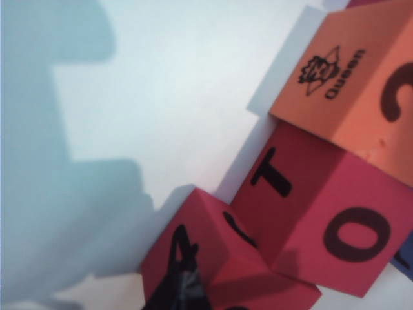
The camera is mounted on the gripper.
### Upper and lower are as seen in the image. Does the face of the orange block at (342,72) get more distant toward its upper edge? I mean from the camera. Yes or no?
Yes

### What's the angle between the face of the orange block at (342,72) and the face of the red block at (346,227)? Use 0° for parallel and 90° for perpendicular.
87 degrees

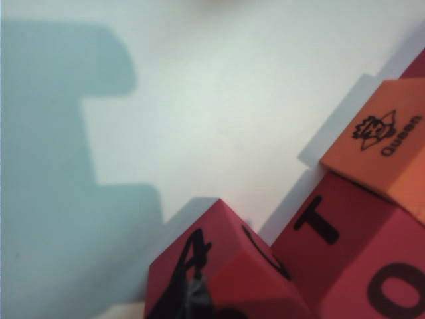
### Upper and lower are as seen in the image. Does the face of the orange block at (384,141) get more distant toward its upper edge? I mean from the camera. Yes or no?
Yes

